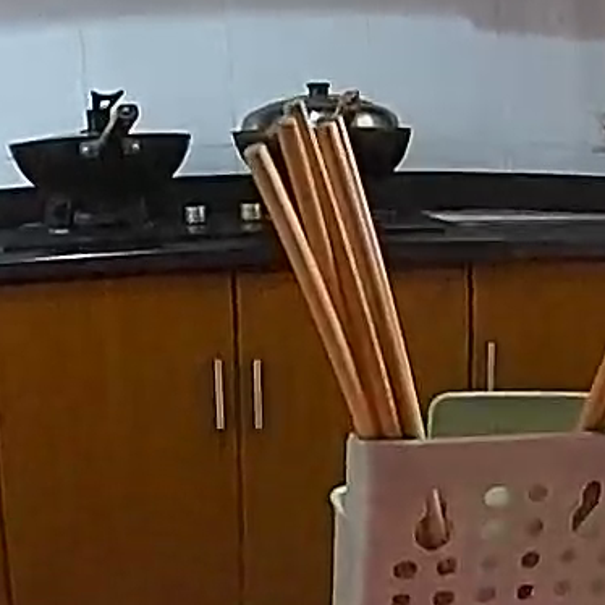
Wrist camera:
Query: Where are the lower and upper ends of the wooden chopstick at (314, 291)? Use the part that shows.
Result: (370, 440) and (254, 144)
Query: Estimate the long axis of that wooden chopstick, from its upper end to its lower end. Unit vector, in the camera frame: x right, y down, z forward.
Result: [0.32, 0.82, 0.48]
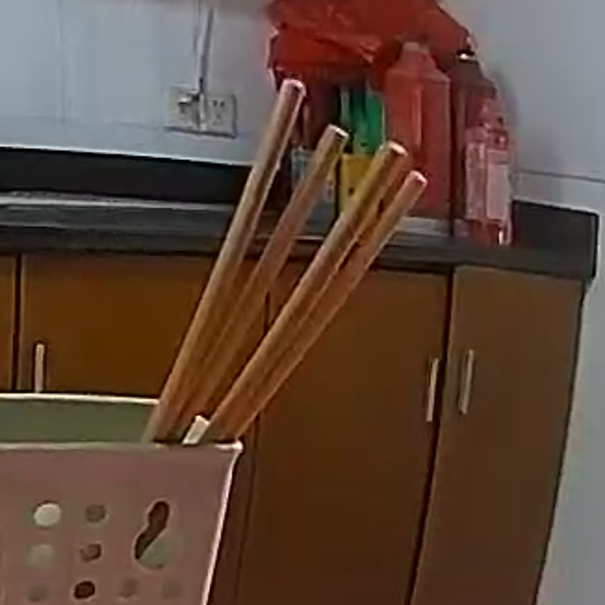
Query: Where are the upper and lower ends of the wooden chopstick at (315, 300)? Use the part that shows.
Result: (411, 154) and (212, 443)
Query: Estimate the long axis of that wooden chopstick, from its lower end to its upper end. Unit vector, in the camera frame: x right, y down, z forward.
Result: [0.60, -0.79, -0.14]
